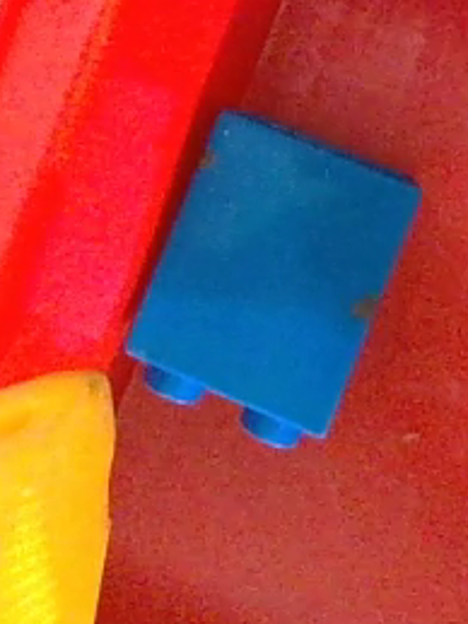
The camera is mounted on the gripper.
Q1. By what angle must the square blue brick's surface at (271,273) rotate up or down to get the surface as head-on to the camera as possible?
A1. Turn it up by 5 deg

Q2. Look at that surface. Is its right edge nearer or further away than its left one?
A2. Nearer

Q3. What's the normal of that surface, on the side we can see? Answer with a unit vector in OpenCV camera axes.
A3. x=-0.18, y=0.12, z=-0.98

